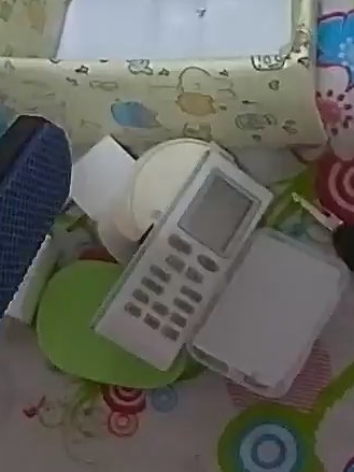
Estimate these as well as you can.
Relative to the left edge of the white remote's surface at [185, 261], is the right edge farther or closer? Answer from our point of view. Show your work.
Normal (right, down, forward): (0.33, 0.02, -0.95)
Result: farther

